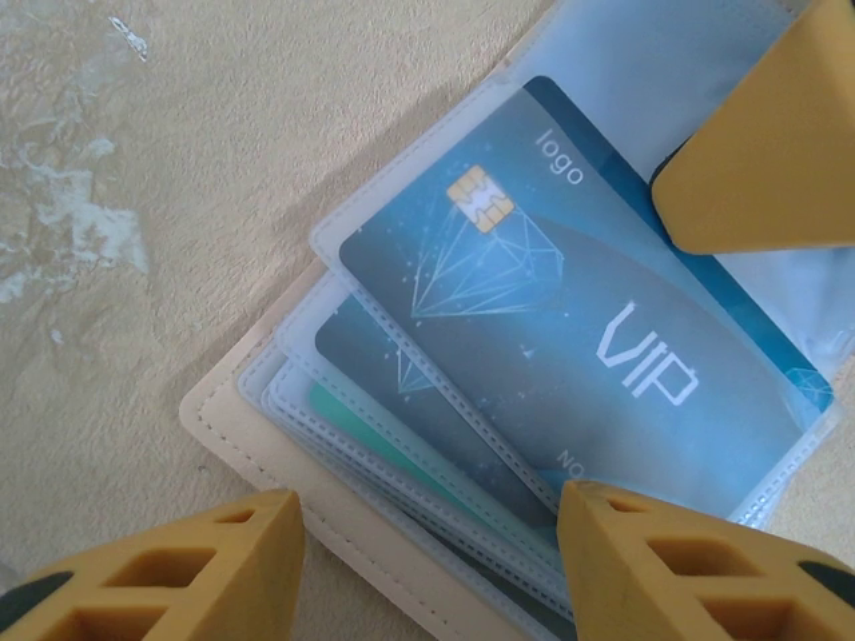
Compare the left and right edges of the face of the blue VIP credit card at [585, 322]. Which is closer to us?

The left edge

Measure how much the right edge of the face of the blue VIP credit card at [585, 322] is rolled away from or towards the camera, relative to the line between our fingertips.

5° away from the camera

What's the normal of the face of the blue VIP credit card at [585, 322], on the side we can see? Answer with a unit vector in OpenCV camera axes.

x=0.09, y=-0.10, z=-0.99

